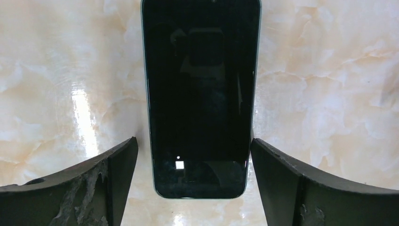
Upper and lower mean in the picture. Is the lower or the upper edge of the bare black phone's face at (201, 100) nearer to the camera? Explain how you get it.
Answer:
Normal (right, down, forward): [0.03, 0.28, -0.96]
Result: Upper.
